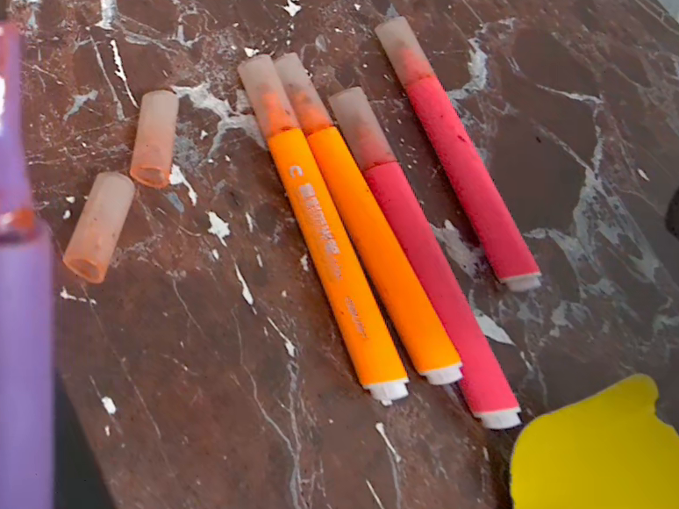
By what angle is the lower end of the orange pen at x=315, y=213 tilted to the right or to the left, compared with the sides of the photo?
23° right

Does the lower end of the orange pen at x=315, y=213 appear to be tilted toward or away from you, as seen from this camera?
toward

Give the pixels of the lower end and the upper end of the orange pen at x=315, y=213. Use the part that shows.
x=394, y=403 and x=250, y=57

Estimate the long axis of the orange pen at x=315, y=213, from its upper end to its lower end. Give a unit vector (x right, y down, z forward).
[0.32, 0.94, -0.09]

